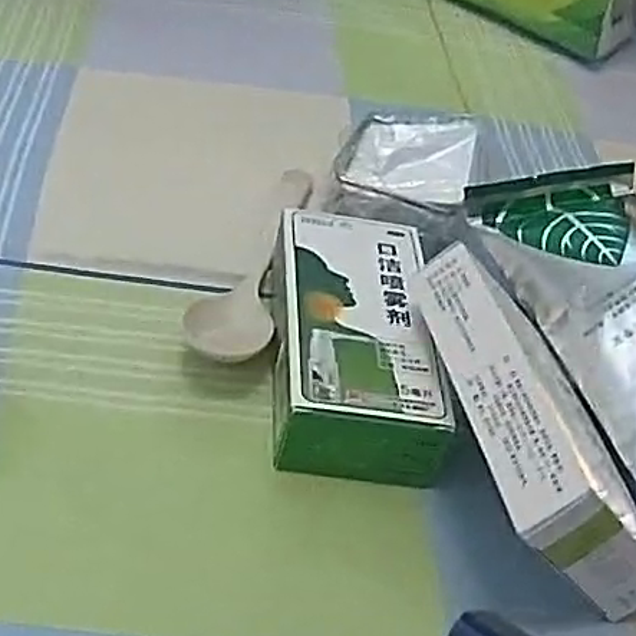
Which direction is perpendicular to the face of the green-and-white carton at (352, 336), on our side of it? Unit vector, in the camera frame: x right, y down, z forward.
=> (0.21, -0.76, -0.62)
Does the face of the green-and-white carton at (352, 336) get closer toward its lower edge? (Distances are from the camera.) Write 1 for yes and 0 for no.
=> 1
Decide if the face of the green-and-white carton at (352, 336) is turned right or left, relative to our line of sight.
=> right
